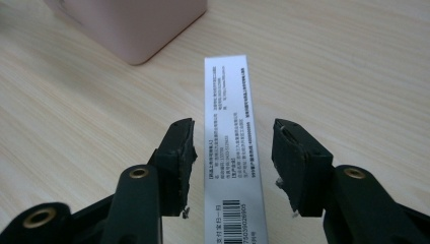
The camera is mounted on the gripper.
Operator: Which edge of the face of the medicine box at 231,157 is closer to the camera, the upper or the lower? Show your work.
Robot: Normal (right, down, forward): [-0.07, -0.47, -0.88]
Result: lower
